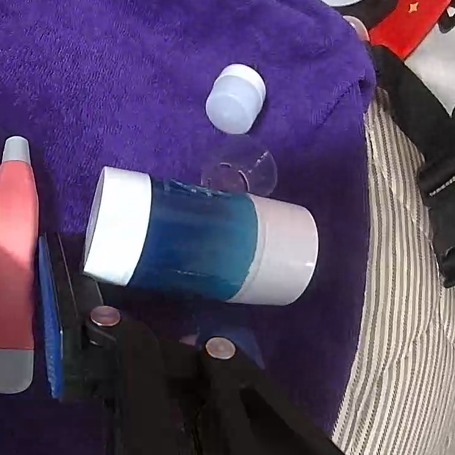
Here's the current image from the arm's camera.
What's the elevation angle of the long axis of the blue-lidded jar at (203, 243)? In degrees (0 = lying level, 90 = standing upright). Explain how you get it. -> Ends: left (88, 220); right (316, 262)
Axis, right to left (right, down, forward): x=-0.89, y=-0.18, z=-0.43
Up: x=0.45, y=-0.25, z=-0.86
Result: 1 deg
